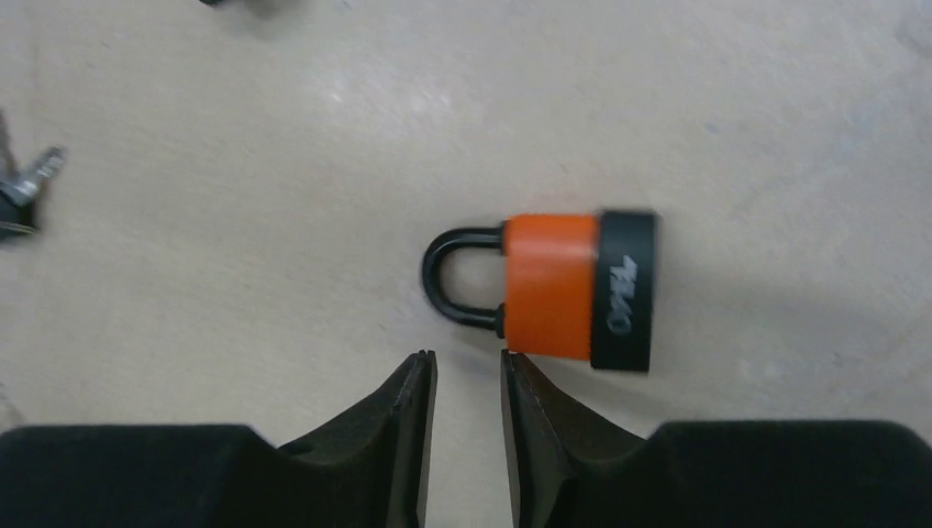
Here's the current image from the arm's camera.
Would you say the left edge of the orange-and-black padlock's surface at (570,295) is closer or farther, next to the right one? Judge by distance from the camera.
farther
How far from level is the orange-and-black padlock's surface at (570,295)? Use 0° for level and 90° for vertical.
5°
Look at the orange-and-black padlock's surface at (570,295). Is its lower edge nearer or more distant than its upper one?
more distant
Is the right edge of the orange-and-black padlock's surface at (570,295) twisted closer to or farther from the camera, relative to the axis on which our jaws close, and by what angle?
20° closer
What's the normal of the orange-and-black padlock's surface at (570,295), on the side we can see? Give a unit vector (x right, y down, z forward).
(-0.35, 0.22, -0.91)
